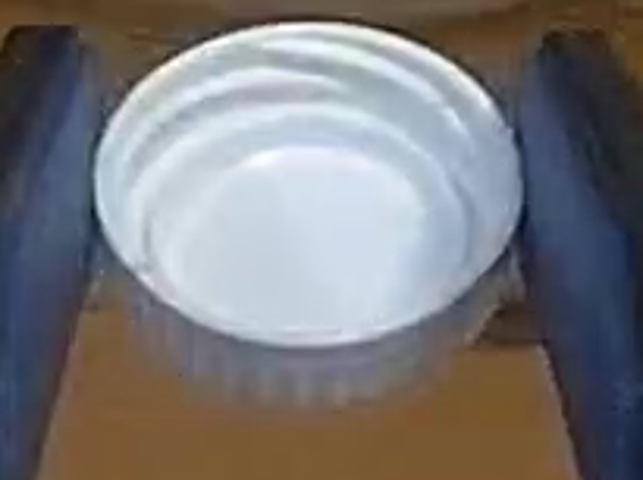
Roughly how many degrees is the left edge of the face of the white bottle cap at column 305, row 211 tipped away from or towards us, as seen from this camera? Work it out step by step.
Normal (right, down, forward): (0.07, -0.53, -0.84)
Result: towards us by 5 degrees
